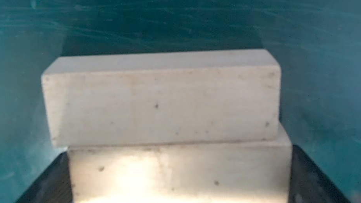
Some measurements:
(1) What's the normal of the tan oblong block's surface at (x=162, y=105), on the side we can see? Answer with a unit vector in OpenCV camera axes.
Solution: [0.03, 0.49, -0.87]
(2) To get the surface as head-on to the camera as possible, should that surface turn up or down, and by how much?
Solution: turn it 30° up
